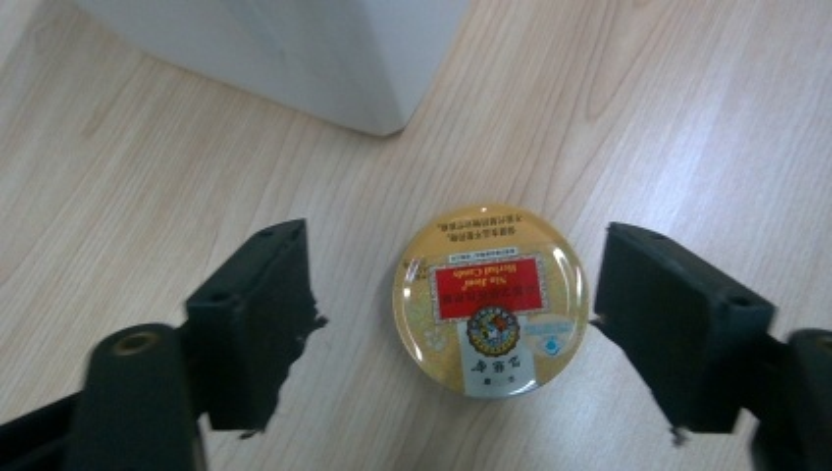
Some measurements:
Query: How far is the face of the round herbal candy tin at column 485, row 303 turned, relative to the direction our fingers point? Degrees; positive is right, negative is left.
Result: -8
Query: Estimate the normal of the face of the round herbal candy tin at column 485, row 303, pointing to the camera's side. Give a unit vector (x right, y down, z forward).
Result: (-0.13, -0.17, -0.98)
